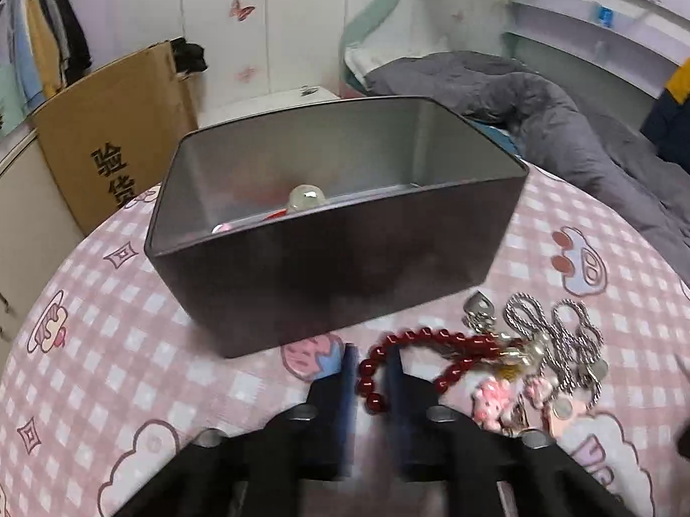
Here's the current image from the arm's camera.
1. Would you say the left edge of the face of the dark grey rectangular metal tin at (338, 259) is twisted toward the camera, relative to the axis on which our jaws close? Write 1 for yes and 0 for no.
1
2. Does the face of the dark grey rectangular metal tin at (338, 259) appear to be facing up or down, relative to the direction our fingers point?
down
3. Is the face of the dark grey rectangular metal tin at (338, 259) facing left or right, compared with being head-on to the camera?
right
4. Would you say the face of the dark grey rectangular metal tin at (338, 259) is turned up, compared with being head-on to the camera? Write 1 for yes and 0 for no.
0
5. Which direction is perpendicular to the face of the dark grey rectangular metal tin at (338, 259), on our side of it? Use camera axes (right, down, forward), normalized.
(0.30, 0.70, -0.65)
